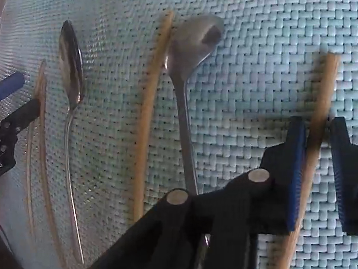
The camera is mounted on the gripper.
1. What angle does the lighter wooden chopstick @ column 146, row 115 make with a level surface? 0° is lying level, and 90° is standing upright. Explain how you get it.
Ends: upper column 171, row 10; lower column 138, row 223
Axis, lower to upper (right, down, forward): (0.17, -0.98, -0.10)
Up: (-0.54, 0.00, -0.84)
Result: 0°
